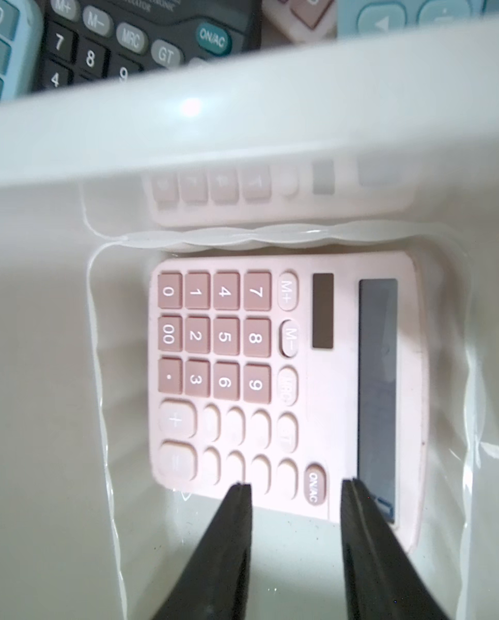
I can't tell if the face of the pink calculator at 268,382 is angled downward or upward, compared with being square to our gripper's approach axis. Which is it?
up

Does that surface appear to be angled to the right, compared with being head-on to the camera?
no

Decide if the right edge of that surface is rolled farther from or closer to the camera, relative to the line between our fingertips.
closer

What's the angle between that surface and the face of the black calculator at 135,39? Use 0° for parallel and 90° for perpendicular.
9 degrees

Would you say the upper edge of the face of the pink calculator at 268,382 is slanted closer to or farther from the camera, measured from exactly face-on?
closer

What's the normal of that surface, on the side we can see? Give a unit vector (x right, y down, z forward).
x=-0.41, y=0.13, z=-0.90

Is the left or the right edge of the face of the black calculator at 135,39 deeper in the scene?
left

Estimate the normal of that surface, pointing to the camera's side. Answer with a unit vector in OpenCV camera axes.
x=-0.41, y=0.28, z=-0.87

